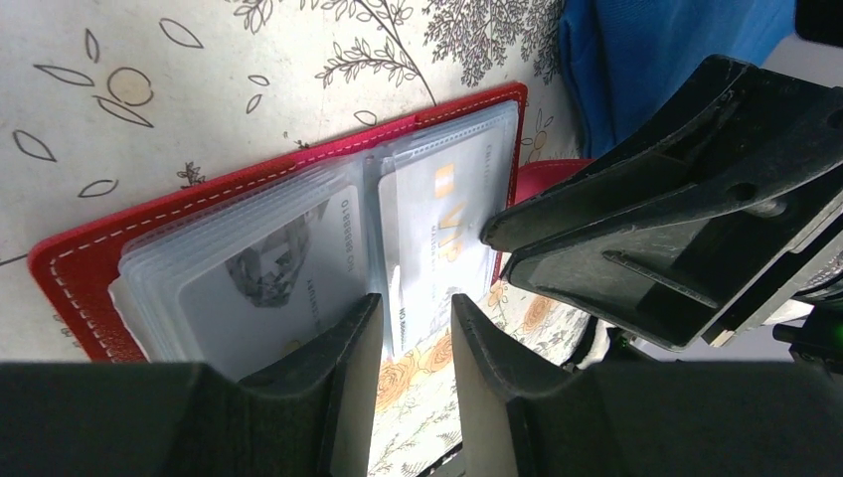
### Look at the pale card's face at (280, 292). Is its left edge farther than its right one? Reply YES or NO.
NO

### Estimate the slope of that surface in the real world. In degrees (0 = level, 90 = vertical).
11°.

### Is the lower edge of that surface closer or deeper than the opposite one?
Deeper.

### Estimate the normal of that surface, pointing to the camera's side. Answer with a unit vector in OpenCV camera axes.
[0.80, 0.34, -0.49]

